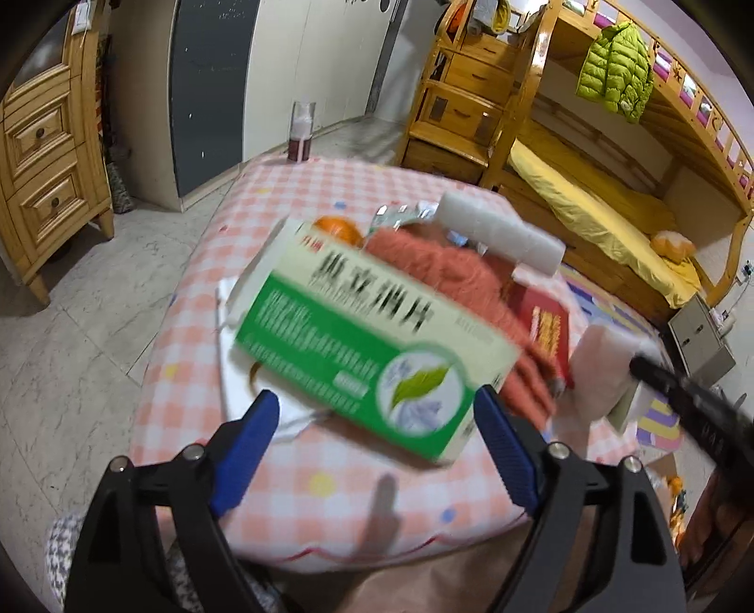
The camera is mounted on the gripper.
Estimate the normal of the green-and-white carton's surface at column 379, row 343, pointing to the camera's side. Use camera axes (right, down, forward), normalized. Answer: x=0.01, y=-0.12, z=-0.99
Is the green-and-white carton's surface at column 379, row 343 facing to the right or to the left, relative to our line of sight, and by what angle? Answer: Right by 1 deg
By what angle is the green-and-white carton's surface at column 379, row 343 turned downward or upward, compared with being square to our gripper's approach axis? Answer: Up by 20 deg
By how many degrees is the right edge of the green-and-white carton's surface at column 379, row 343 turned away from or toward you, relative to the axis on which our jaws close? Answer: Toward by 1 deg
